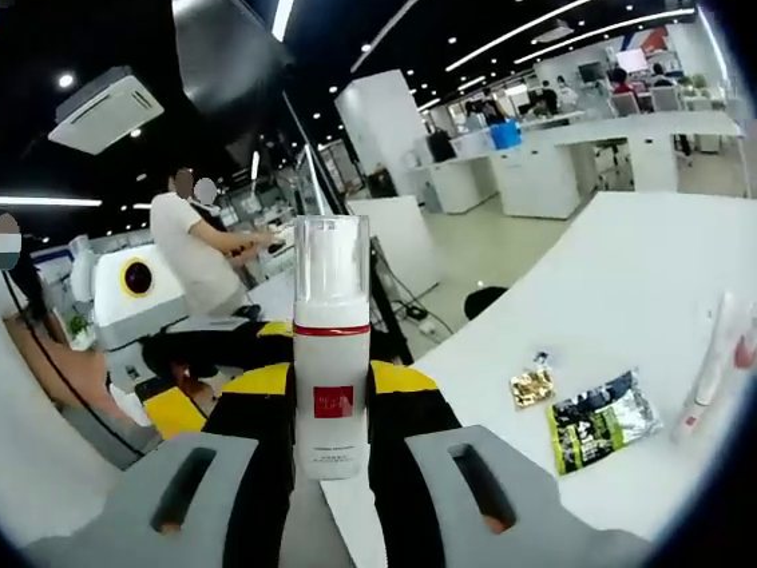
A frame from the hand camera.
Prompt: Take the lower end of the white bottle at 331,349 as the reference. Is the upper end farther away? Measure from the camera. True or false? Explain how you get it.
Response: Ends: upper 334,216; lower 328,479
Axis, lower to upper (right, down, forward): [0.04, -0.98, -0.19]
Result: false

